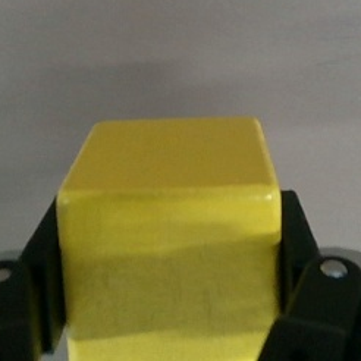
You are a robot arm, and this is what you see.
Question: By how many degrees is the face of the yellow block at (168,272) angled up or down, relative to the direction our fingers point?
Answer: 0°

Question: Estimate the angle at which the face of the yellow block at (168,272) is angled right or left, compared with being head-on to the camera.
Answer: 3° left

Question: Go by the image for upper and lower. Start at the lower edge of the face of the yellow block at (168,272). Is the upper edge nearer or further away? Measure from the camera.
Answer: nearer

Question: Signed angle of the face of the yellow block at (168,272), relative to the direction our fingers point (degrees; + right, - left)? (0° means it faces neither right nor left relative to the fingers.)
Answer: 1

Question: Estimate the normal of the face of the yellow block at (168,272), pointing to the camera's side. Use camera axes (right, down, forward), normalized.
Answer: [-0.03, 0.40, -0.92]

